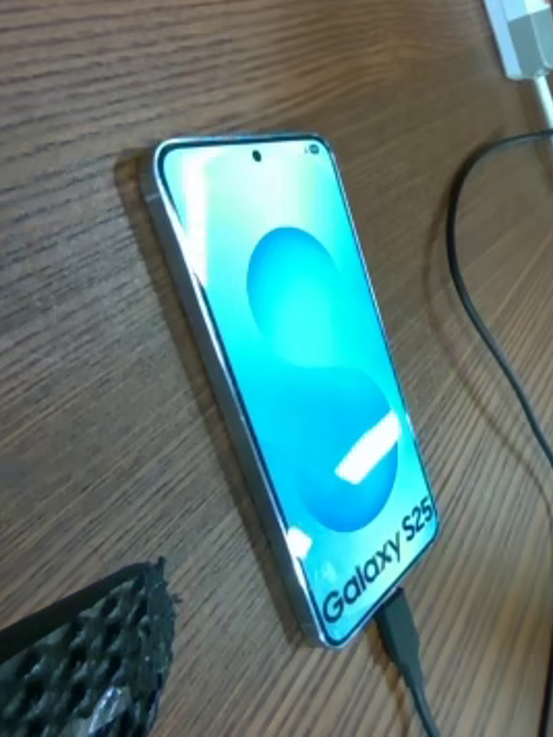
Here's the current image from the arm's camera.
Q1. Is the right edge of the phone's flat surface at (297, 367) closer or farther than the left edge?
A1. farther

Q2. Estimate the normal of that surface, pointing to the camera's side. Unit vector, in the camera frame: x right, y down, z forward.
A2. x=0.70, y=-0.11, z=-0.71

